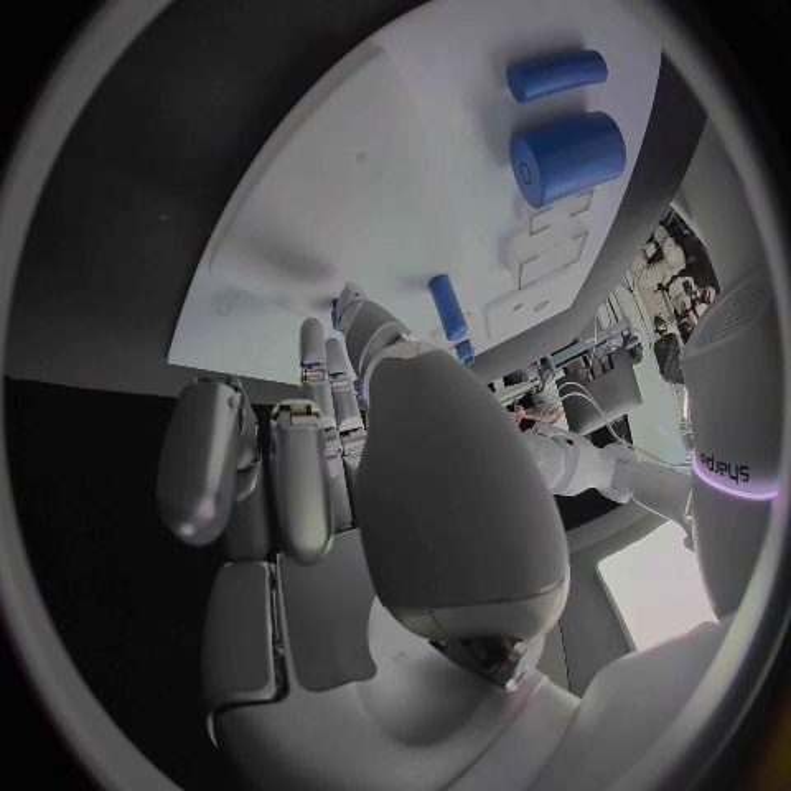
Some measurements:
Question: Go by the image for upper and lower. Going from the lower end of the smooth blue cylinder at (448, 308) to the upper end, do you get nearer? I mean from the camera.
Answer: no

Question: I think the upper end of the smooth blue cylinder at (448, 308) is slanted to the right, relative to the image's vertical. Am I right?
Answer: no

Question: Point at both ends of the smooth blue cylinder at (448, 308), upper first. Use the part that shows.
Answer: (436, 276) and (459, 340)

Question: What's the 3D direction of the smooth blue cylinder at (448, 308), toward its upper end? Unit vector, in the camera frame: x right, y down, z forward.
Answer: x=-0.26, y=-0.93, z=0.26

